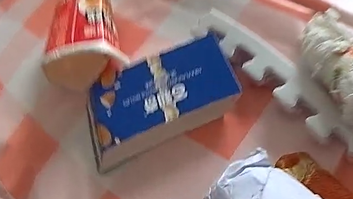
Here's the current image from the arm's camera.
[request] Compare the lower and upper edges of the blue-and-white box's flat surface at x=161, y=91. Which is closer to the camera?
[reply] Lower.
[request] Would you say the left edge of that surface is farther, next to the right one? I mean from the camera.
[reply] Yep.
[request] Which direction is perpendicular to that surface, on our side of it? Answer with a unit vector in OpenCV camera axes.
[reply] x=-0.27, y=-0.52, z=-0.81
